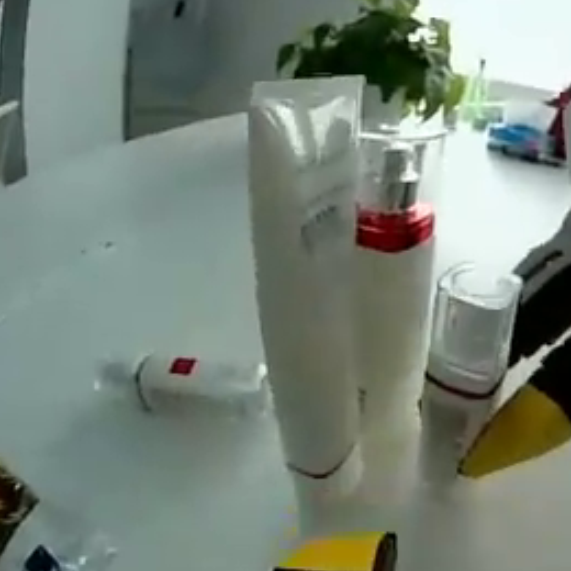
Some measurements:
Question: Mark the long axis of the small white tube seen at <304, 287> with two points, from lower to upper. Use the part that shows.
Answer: <329, 496> and <309, 76>

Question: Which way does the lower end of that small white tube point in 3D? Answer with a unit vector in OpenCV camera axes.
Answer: x=0.07, y=0.89, z=0.44

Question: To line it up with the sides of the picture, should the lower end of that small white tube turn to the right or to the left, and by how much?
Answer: turn it to the left by 3 deg

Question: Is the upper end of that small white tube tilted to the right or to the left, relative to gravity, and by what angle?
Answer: to the left by 1 deg

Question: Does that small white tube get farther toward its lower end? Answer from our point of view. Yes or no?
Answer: yes

